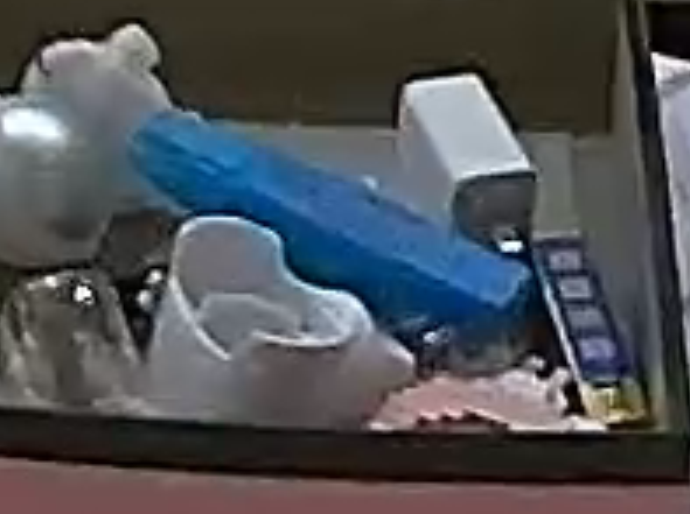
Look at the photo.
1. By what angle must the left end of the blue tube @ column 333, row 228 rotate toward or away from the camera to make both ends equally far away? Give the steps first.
Ends: left column 139, row 128; right column 528, row 323
Axis, right to left (right, down, forward): [-0.88, -0.47, 0.10]
Result: Turn it 7 degrees toward the camera
